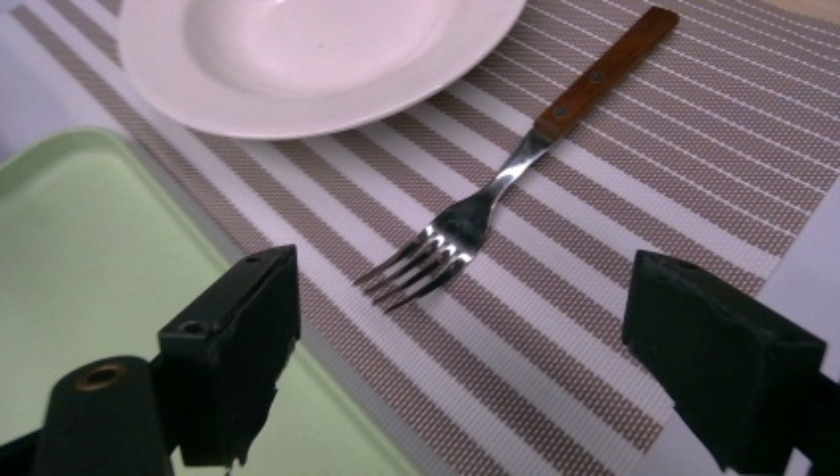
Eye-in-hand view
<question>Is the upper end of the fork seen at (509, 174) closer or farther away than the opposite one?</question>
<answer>farther away</answer>
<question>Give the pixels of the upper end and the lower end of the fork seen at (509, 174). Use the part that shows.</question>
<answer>(668, 7) and (380, 309)</answer>
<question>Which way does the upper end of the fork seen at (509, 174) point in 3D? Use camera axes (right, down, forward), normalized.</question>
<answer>[0.69, -0.71, 0.14]</answer>
